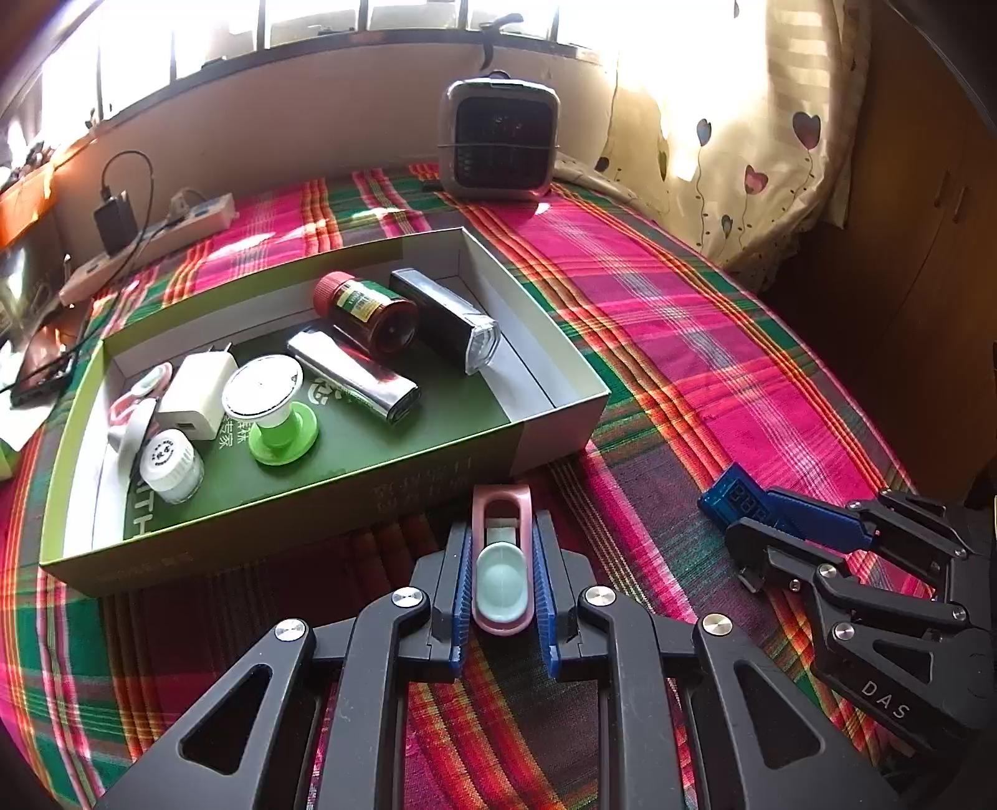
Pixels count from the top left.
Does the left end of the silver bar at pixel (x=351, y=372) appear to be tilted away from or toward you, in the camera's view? away
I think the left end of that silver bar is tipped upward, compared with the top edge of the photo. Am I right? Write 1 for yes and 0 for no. 1
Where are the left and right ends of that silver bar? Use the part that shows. (x=293, y=332) and (x=410, y=411)
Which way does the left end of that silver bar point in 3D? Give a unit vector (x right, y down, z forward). [-0.83, -0.48, 0.30]
